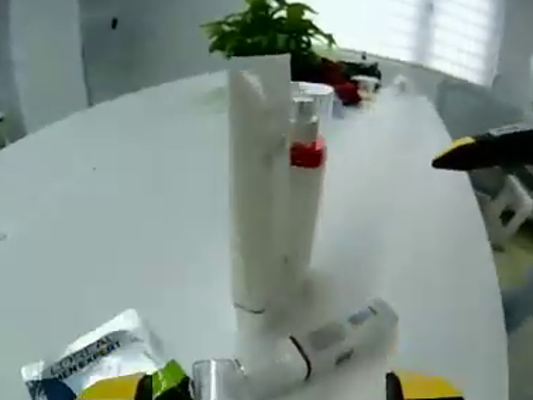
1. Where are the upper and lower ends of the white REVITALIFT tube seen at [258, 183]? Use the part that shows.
[264, 54] and [253, 313]
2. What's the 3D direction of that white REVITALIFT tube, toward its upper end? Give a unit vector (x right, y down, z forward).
(0.05, -0.87, -0.49)
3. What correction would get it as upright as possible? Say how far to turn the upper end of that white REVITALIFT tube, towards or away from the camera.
Turn it towards the camera by 2°.
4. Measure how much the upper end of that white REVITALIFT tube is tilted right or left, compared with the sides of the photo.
Right by 2°.
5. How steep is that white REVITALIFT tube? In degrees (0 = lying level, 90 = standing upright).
88°.
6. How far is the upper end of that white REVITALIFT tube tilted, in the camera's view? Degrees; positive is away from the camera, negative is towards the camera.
-32
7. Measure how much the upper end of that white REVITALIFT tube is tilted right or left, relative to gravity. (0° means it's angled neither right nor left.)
0°.
